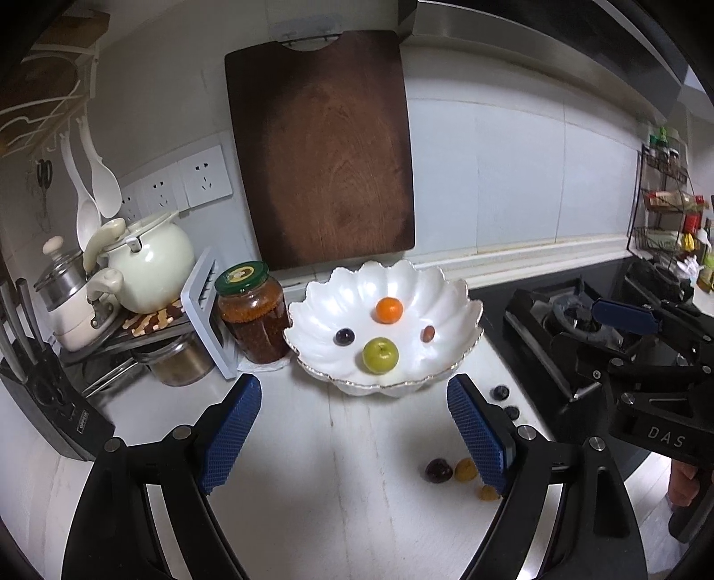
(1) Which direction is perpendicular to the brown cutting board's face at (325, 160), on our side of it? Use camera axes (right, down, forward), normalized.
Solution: x=0.13, y=0.51, z=-0.85
